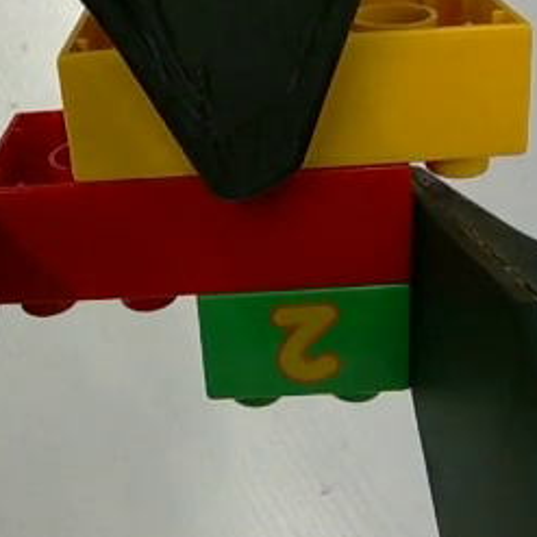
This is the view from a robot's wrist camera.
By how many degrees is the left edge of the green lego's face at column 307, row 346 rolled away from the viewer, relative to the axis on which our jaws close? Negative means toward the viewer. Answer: 3
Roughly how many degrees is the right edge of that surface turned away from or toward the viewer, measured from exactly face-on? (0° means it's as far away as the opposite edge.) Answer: away from the viewer by 3 degrees
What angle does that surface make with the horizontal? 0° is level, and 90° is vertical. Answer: 42 degrees
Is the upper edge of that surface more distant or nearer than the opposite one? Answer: nearer
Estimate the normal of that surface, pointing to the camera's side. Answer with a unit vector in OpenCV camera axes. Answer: [0.01, 0.55, -0.84]
